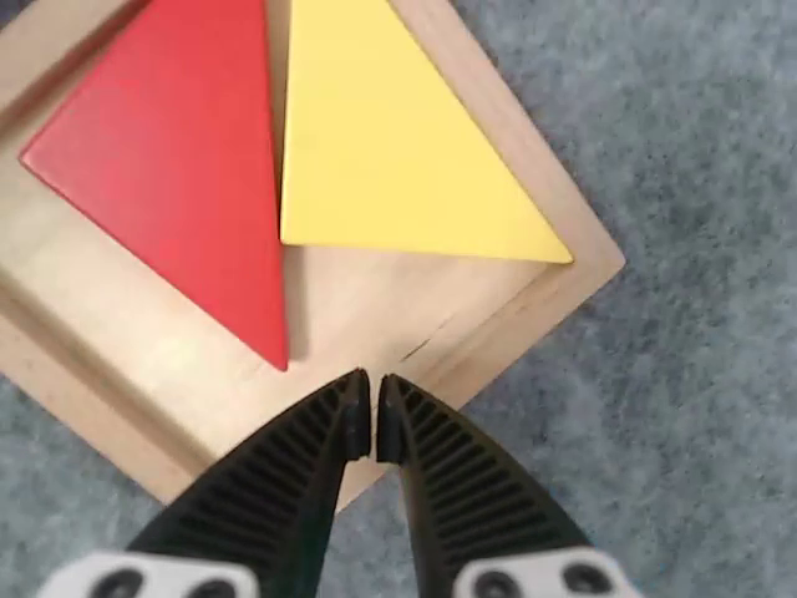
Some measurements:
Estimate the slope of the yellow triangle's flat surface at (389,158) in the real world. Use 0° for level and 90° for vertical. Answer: 1 degree
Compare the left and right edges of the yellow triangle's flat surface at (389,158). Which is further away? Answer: the right edge
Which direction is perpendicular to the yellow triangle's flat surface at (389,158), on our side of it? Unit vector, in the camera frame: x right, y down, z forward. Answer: [0.20, 0.22, -0.95]
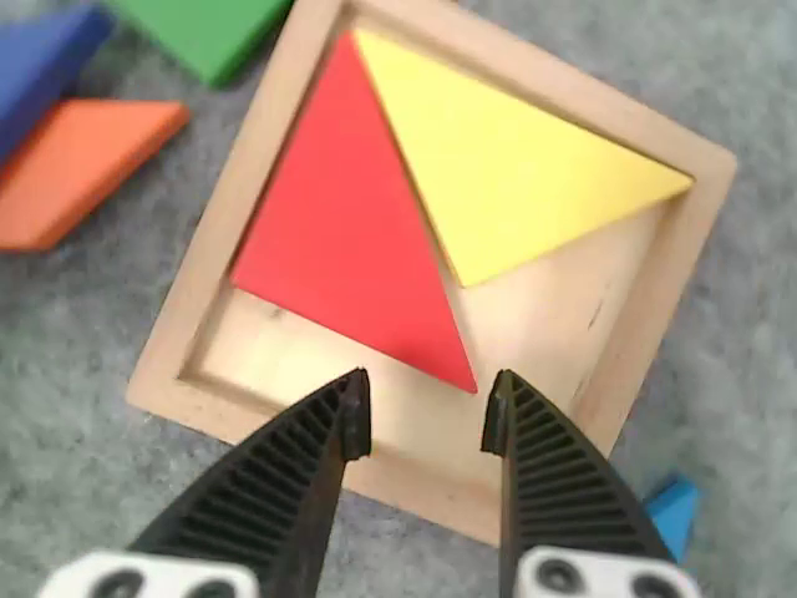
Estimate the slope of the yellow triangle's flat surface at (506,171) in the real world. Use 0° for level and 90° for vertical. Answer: 2 degrees
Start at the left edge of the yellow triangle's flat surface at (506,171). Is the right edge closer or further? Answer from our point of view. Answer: further
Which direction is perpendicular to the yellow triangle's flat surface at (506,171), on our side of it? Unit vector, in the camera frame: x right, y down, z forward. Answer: [0.12, 0.05, -0.99]
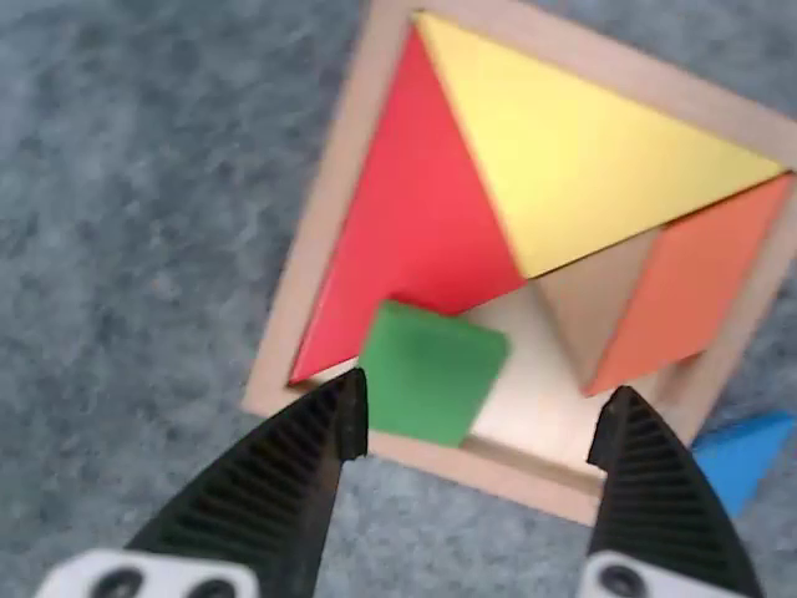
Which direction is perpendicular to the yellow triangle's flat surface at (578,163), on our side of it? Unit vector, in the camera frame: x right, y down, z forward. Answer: [-0.01, 0.28, -0.96]
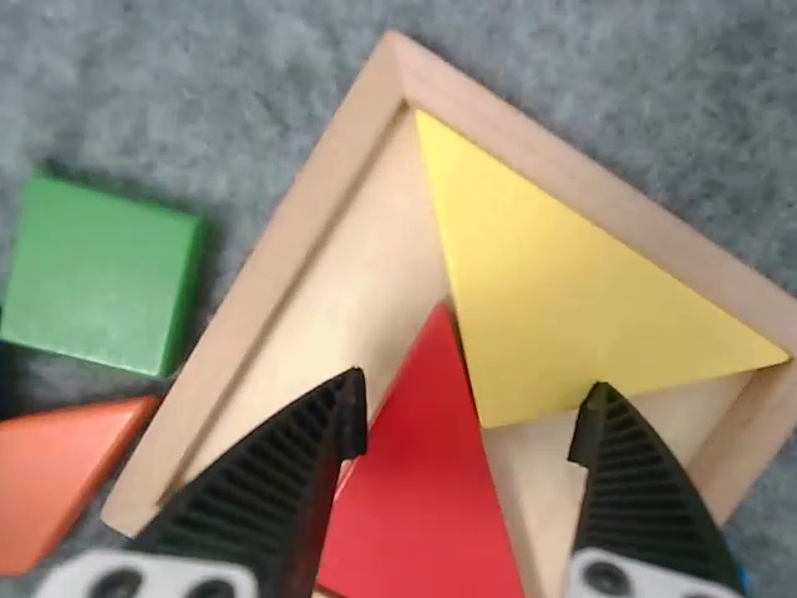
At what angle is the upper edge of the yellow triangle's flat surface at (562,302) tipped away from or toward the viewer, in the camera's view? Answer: 8 degrees toward the viewer
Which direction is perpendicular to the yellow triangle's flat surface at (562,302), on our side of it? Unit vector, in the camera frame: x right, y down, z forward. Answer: [0.00, 0.13, -0.99]
